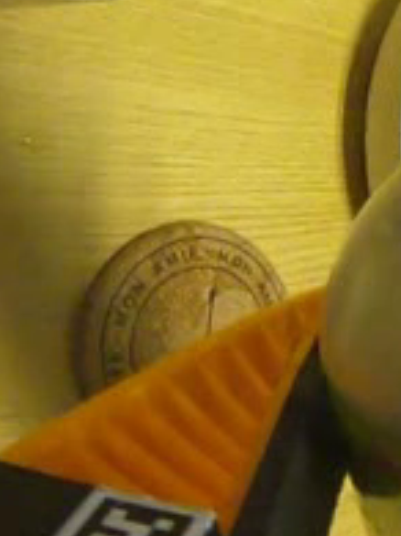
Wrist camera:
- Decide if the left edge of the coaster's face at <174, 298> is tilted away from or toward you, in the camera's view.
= Toward me
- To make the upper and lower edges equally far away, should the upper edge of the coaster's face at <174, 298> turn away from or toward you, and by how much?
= Turn it away from me by 3°
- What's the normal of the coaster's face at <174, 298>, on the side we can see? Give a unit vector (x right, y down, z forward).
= x=0.66, y=0.01, z=-0.75
